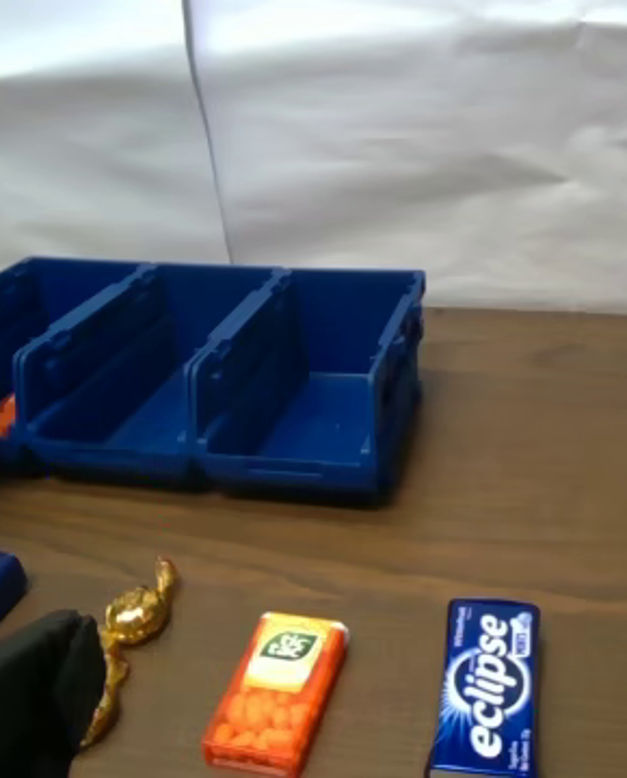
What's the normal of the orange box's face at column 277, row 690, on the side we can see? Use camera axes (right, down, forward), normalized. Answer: (-0.12, -0.86, -0.50)
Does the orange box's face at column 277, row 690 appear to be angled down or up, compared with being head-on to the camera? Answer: up
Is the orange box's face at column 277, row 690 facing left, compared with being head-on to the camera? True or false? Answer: true
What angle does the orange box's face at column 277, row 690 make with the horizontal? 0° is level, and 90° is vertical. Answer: 1 deg
